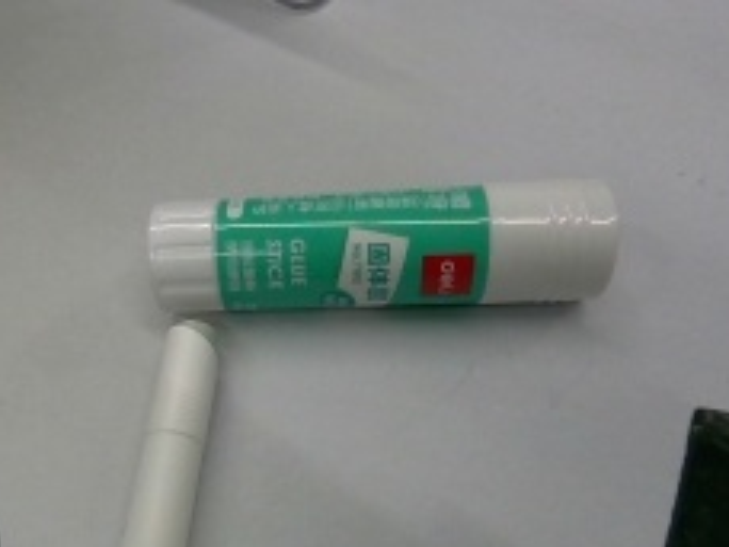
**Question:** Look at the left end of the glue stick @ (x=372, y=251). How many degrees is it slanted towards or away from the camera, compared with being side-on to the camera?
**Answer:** Towards by 3°

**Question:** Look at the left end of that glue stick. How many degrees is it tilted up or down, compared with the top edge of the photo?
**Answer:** Down by 2°

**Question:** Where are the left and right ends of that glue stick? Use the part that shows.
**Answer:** (x=150, y=260) and (x=616, y=241)

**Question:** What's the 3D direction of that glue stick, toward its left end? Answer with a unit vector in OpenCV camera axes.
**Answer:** x=-1.00, y=0.03, z=-0.04

